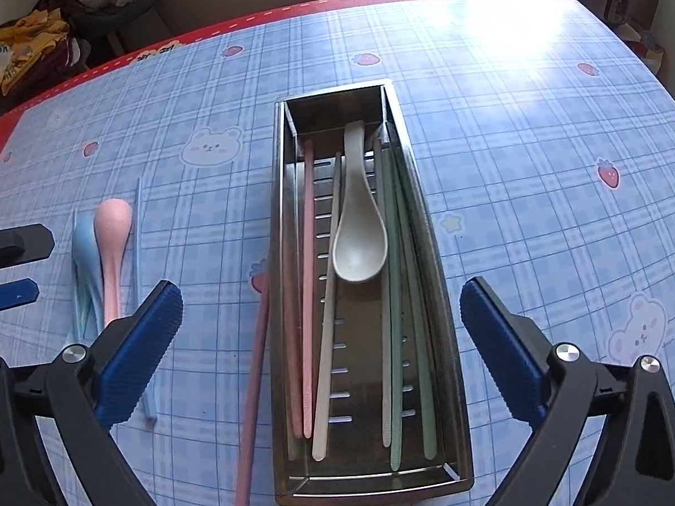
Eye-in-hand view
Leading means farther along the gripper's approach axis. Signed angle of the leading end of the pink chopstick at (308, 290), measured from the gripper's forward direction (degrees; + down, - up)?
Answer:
-39
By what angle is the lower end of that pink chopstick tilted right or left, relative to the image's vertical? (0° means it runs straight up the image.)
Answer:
0 degrees.
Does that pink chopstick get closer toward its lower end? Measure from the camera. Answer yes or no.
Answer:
Yes.
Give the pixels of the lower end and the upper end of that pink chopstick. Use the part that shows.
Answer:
(308, 438) and (309, 139)
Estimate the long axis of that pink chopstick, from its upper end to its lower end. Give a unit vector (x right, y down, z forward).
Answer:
x=0.04, y=0.91, z=-0.41
